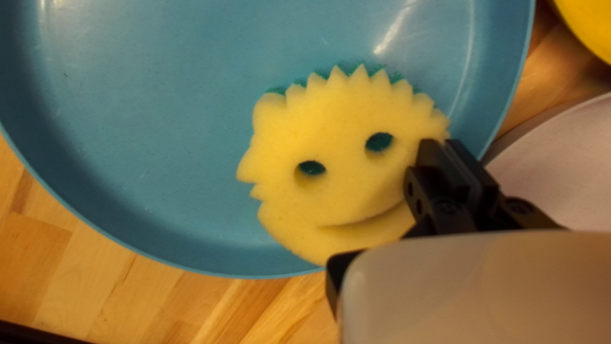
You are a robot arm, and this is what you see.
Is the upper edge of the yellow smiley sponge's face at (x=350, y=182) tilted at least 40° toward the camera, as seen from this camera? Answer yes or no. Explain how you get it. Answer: Normal (right, down, forward): [0.02, 0.39, -0.92]
Result: no
